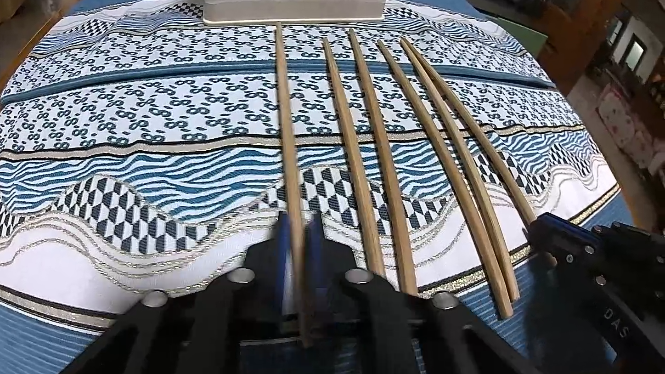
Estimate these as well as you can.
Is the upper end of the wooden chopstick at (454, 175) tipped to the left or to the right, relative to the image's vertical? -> To the left
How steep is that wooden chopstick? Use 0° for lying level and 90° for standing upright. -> 0 degrees
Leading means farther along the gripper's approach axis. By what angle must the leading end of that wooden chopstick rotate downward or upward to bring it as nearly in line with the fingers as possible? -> Turn it 39 degrees downward
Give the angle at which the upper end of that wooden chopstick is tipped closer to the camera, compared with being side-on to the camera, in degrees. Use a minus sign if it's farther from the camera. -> -26
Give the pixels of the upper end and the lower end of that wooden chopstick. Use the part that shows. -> (377, 41) and (506, 318)
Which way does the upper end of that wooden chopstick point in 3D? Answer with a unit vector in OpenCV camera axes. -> [-0.23, -0.87, 0.44]
